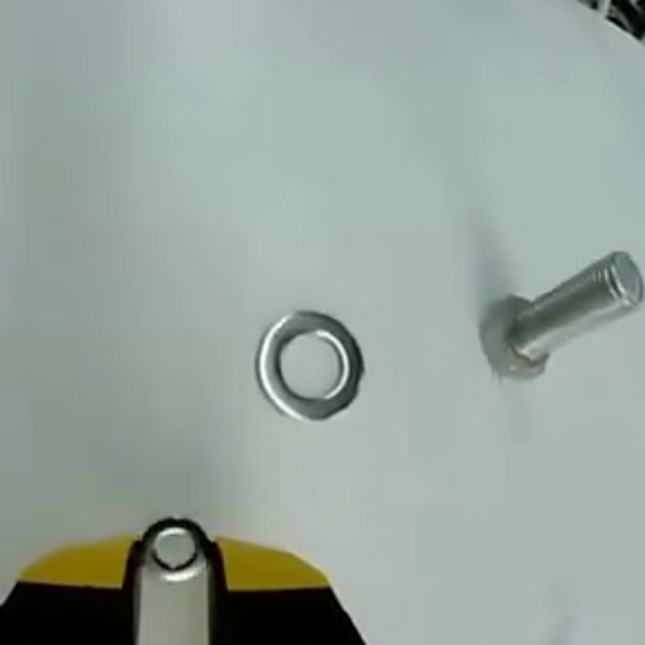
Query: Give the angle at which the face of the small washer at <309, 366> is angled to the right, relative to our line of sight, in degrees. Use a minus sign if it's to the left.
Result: 17
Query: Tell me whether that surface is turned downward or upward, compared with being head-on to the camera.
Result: upward
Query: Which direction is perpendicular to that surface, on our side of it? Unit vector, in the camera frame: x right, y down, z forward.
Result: [0.30, -0.32, -0.90]
